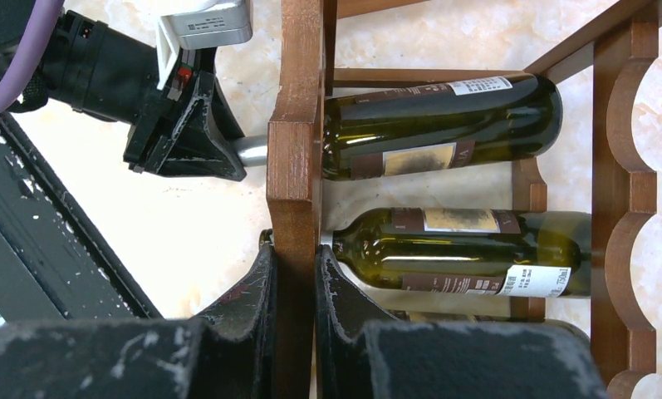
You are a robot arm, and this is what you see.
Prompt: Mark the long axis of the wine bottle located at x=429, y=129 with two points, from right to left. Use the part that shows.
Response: x=562, y=111 and x=320, y=144

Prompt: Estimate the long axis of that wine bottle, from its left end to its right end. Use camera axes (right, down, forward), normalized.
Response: (0.99, -0.14, 0.06)

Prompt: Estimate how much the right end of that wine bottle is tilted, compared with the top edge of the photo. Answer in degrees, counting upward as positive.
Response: 8

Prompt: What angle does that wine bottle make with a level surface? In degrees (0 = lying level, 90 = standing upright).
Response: 2°

